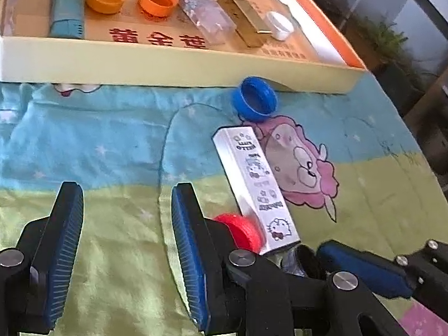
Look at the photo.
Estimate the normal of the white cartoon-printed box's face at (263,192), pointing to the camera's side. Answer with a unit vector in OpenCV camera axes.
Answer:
x=0.45, y=-0.51, z=-0.73
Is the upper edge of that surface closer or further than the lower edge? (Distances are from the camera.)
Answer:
further
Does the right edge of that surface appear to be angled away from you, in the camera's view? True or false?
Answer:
true
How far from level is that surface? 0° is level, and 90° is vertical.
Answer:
1°
